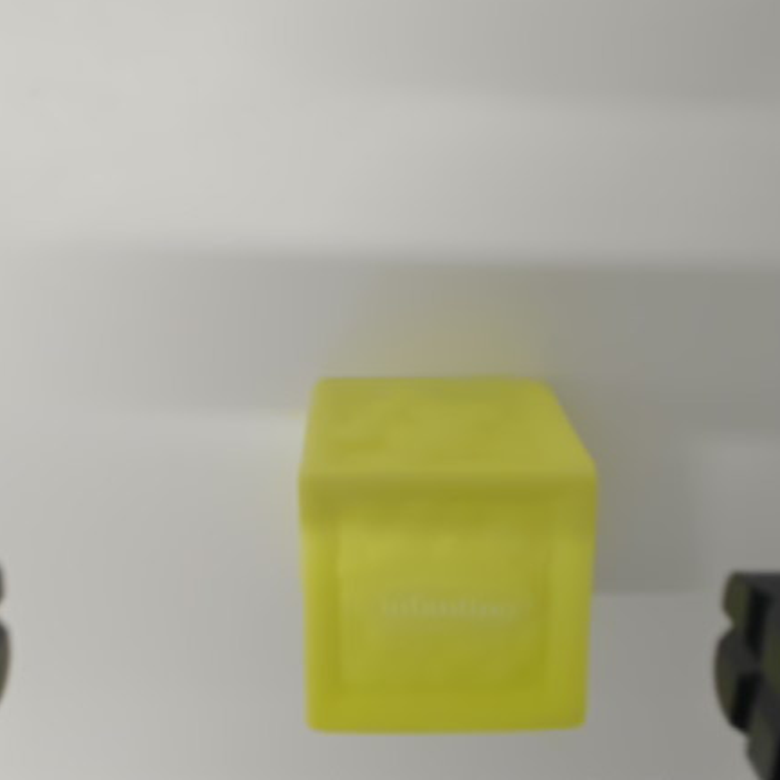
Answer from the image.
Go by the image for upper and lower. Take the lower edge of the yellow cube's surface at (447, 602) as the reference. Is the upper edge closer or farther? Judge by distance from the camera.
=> closer
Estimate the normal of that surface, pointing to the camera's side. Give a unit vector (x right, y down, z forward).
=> [0.05, 0.29, -0.95]
